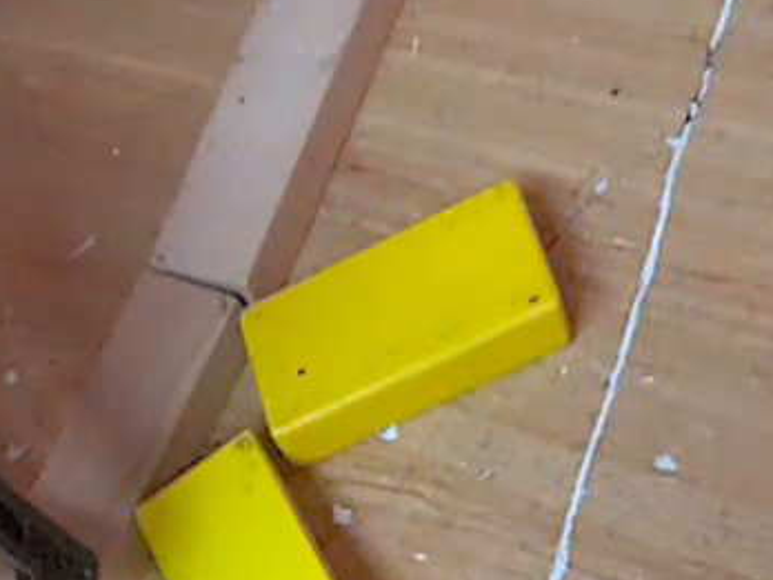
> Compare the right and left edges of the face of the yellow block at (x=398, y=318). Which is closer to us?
right
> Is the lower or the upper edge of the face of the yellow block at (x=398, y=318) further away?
upper
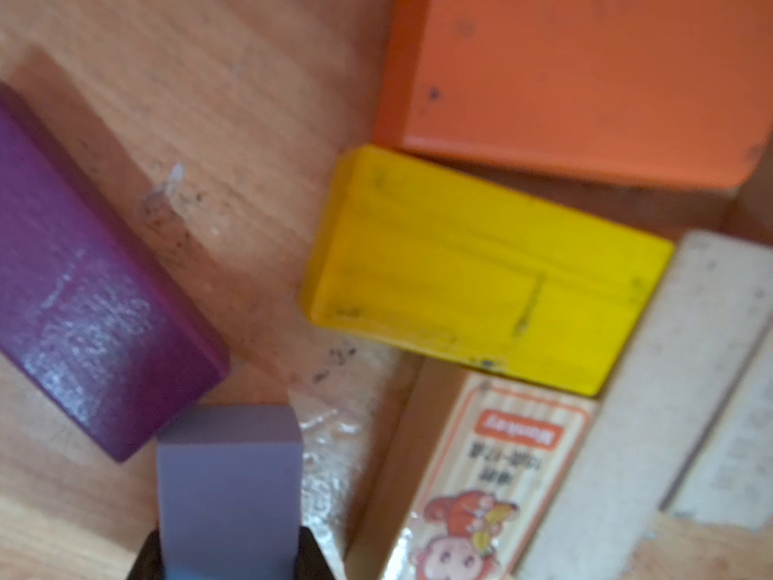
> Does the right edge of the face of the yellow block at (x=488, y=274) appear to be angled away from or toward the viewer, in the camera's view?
away
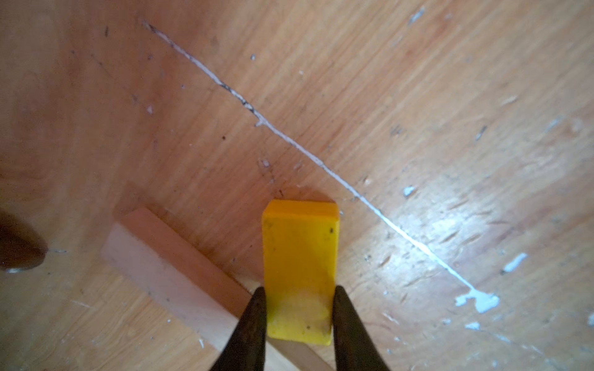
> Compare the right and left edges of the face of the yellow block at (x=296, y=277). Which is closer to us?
right
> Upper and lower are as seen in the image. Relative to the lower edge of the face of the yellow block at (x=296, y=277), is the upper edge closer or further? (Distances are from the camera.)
closer
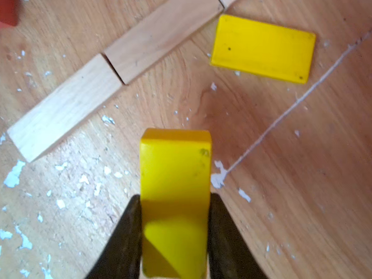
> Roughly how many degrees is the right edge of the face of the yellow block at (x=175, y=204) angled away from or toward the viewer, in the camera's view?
3° toward
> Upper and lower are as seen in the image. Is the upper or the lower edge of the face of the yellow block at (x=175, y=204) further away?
lower
